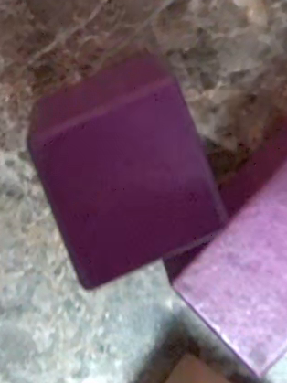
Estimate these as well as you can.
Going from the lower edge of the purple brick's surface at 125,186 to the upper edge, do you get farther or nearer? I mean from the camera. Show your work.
Normal (right, down, forward): (0.11, 0.31, -0.94)
Result: nearer

